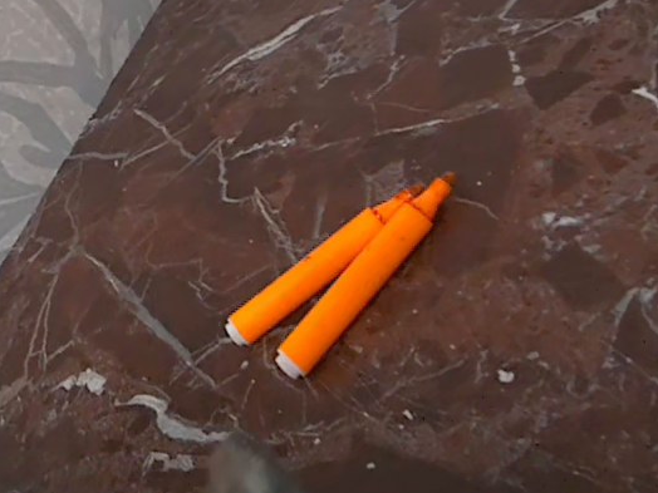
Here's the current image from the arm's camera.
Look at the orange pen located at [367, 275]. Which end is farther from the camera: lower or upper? Upper.
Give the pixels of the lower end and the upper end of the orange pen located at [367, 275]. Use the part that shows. [285, 372] and [451, 175]
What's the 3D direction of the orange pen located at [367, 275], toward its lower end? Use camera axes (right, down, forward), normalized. (-0.64, 0.75, -0.14)
